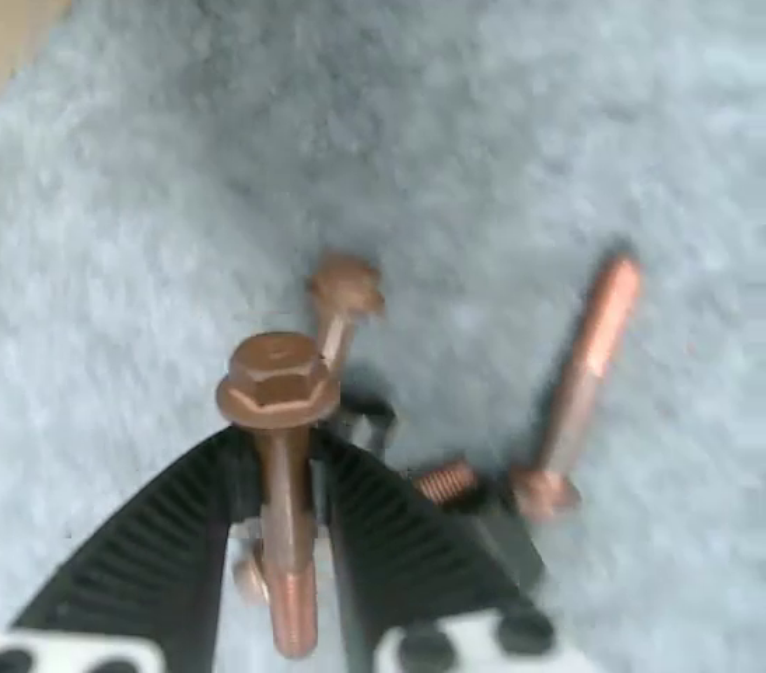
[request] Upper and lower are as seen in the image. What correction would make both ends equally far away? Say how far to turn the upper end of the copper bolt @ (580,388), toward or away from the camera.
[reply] Turn it 14 degrees away from the camera
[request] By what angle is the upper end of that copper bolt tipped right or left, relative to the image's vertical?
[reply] 19 degrees right
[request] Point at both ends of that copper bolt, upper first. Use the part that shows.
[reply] (627,255) and (535,519)
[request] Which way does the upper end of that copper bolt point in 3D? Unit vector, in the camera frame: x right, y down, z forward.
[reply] (0.23, -0.94, -0.24)
